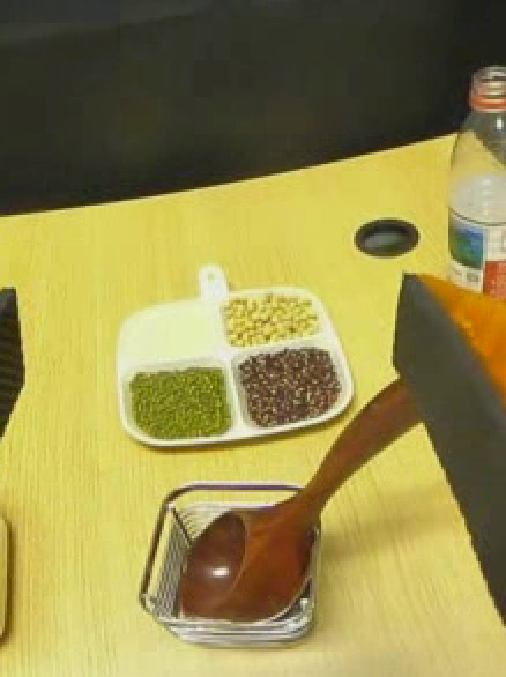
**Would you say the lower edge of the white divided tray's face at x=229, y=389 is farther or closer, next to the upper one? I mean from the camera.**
closer

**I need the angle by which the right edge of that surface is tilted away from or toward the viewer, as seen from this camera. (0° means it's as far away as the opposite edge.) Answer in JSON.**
{"direction": "toward", "degrees": 13}

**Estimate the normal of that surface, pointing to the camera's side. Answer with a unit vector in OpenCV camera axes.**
x=-0.17, y=-0.62, z=-0.77

